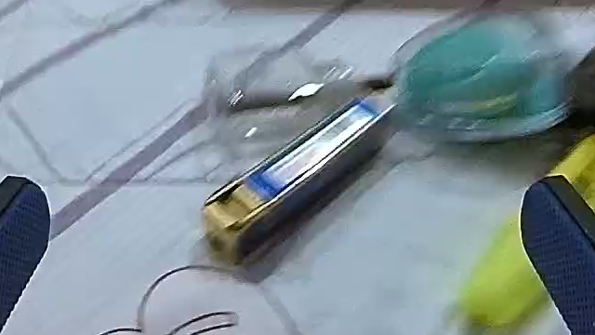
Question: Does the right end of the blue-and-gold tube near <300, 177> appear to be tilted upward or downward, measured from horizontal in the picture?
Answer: up

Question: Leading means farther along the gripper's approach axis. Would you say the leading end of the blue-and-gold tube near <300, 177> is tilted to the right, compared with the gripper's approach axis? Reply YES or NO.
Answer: YES

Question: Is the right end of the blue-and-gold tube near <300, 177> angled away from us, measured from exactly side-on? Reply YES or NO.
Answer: YES

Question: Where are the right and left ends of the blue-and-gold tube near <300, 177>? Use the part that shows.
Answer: <391, 103> and <207, 246>

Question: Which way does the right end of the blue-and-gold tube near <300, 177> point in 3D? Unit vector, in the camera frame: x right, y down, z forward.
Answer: x=0.68, y=-0.53, z=0.51

